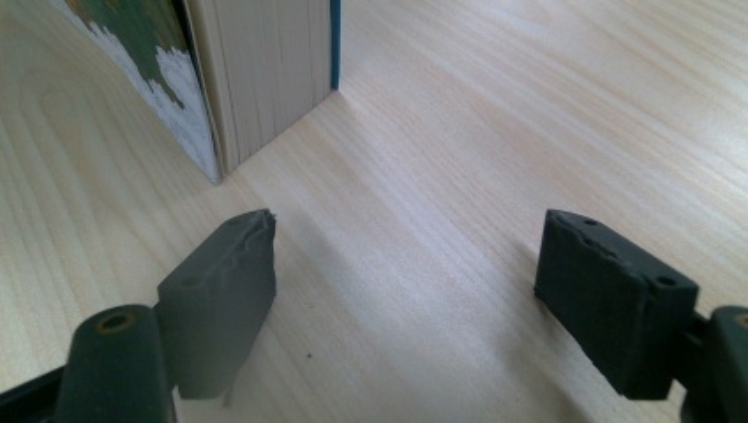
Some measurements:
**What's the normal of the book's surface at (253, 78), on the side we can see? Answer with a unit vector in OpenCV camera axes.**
x=0.75, y=0.56, z=-0.35

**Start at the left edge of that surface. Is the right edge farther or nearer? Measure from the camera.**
Farther

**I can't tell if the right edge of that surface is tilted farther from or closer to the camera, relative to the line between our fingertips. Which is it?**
Farther

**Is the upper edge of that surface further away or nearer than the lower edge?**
Nearer

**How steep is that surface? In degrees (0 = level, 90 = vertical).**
86 degrees

